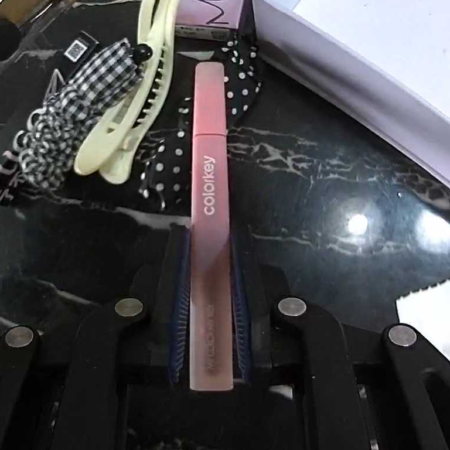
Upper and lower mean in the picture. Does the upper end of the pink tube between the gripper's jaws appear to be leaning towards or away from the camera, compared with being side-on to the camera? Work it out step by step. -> Ends: upper (208, 61); lower (213, 391)
Axis, lower to upper (right, down, forward): [-0.03, -0.93, 0.37]
Result: away from the camera
